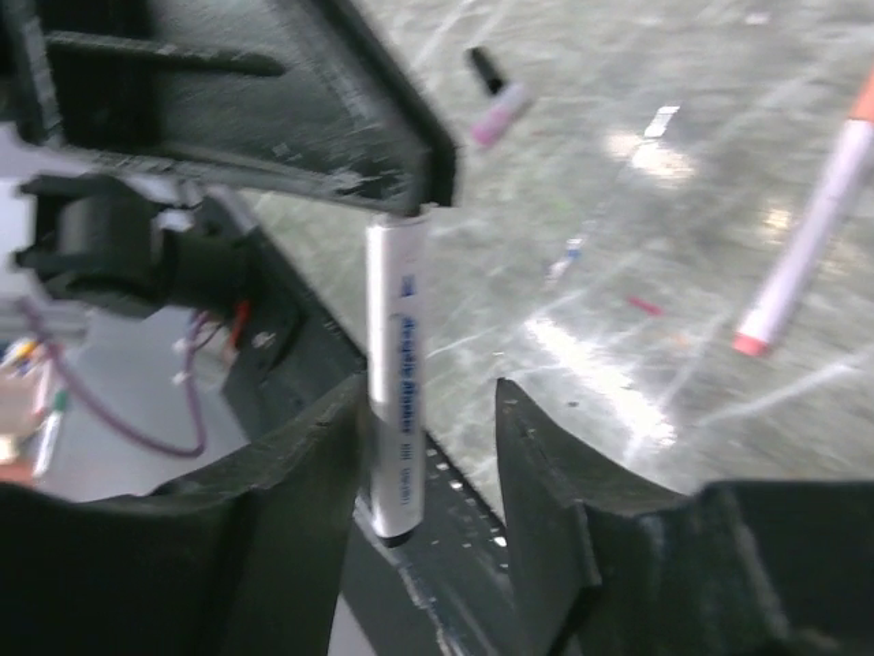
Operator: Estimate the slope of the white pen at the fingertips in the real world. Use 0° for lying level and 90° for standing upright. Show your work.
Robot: Ends: upper 394,216; lower 397,544
Axis, lower to upper (right, down, forward): (0.02, -0.93, -0.36)
Up: (-0.63, -0.12, -0.77)
Result: 22°
